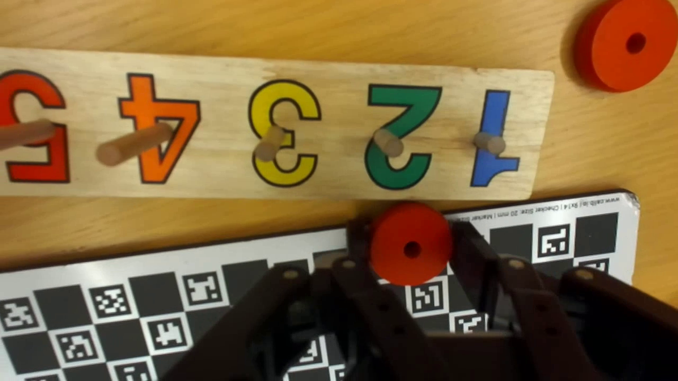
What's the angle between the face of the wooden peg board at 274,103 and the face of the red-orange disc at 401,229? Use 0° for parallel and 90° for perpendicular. 4°
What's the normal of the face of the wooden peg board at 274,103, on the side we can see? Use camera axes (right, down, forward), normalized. [0.08, 0.34, -0.94]
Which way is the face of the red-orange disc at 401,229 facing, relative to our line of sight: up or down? down
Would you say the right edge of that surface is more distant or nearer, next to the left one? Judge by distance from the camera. more distant
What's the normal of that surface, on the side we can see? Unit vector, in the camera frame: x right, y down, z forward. [0.08, 0.26, -0.96]
